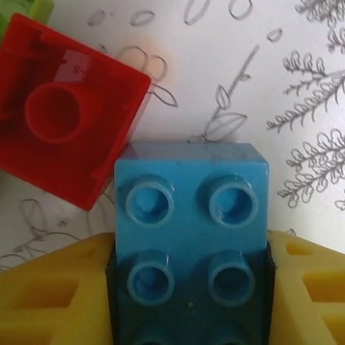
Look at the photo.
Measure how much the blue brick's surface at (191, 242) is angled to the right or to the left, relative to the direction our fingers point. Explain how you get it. Normal (right, down, forward): (-0.02, 0.22, -0.98)
Fingers: (0.03, -0.57, 0.82)
Result: 1 degree right
